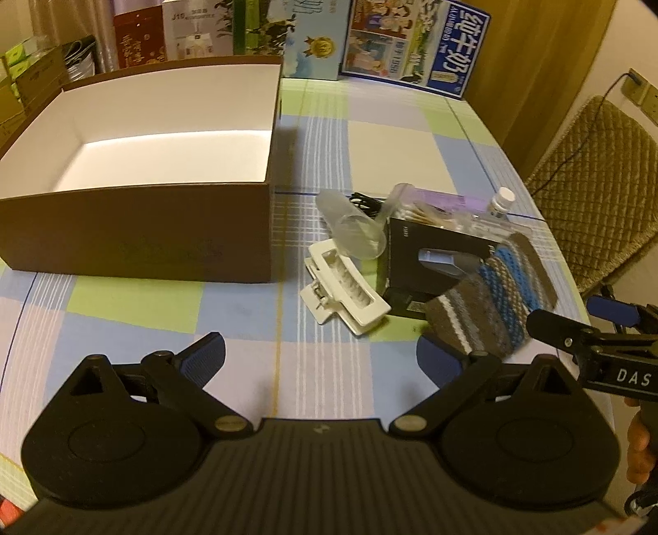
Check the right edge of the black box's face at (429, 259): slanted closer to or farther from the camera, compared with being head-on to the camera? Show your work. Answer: Normal (right, down, forward): x=0.12, y=-0.55, z=-0.83
Result: farther
